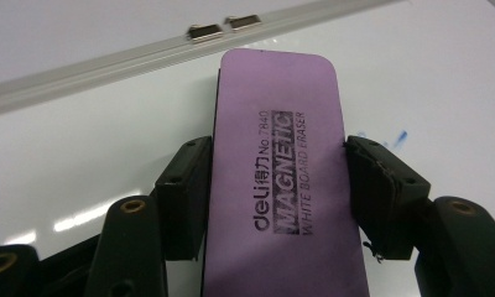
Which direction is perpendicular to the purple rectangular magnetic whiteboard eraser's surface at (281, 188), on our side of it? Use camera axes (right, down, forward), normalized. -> (0.09, -0.42, -0.90)
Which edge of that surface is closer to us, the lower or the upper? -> the lower edge
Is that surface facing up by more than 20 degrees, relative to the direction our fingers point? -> yes
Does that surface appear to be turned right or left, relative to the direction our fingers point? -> right
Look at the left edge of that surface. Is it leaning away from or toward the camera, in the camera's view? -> toward the camera
